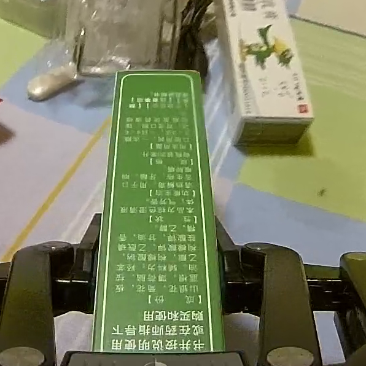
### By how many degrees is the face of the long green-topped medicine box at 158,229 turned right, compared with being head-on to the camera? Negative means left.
0

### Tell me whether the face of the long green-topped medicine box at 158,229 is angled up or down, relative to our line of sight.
up

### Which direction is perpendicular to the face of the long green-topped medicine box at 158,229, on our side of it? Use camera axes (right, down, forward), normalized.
[0.04, -0.61, -0.79]

